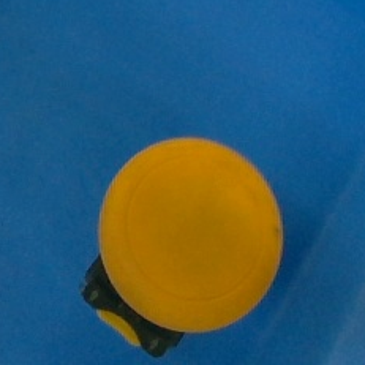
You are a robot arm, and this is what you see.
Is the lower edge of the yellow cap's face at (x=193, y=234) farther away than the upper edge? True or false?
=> false
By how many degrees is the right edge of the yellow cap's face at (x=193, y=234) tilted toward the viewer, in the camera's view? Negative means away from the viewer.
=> -11
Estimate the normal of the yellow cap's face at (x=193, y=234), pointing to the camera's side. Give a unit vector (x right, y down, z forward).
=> x=0.17, y=-0.23, z=-0.96
